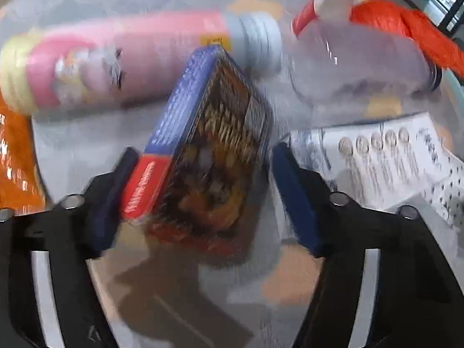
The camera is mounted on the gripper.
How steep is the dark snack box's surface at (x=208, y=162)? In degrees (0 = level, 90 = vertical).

45 degrees.

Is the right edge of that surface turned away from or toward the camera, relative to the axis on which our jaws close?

Away.

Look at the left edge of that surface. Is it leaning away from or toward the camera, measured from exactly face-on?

Toward.

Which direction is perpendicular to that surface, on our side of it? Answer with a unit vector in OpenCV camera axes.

x=0.83, y=0.04, z=-0.55

